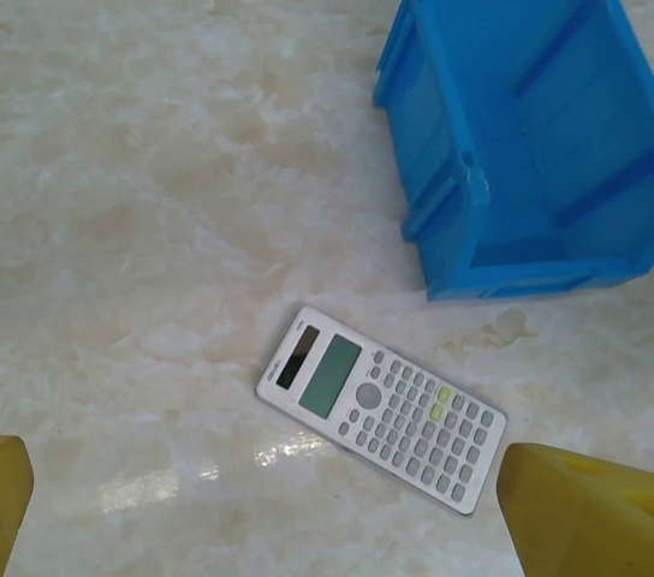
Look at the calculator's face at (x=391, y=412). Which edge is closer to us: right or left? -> left
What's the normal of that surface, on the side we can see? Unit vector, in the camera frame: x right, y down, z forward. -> [0.17, -0.33, -0.93]
